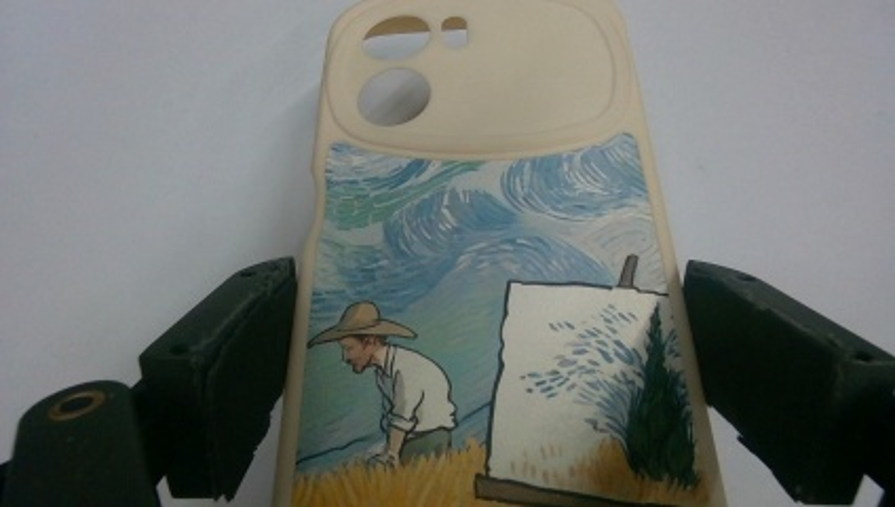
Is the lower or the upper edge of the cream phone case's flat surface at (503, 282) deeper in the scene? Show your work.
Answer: Normal (right, down, forward): [-0.03, -0.38, -0.92]
Result: The upper edge
